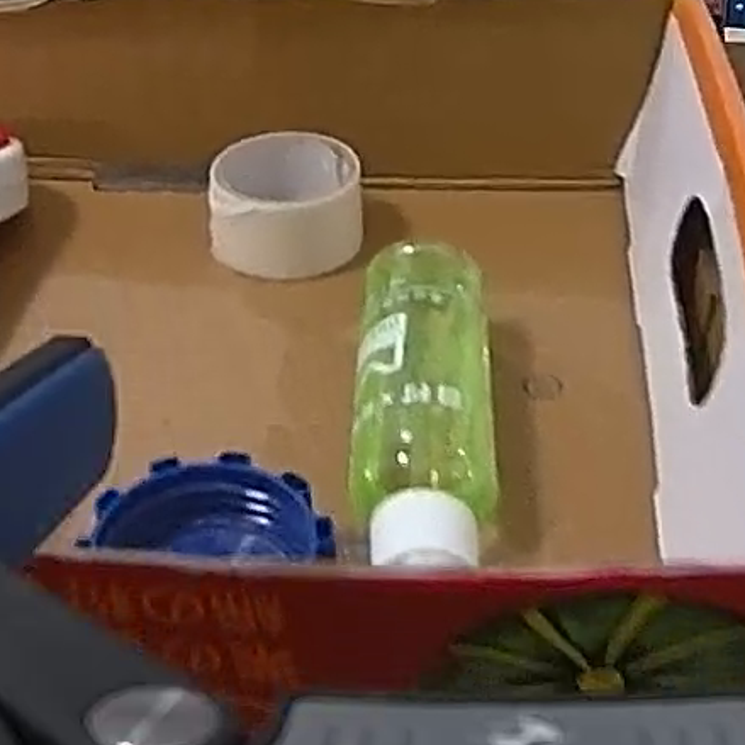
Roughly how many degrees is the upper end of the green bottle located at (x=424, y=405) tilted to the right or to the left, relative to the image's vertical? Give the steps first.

Ends: upper (x=426, y=243); lower (x=423, y=566)
Result: 0°

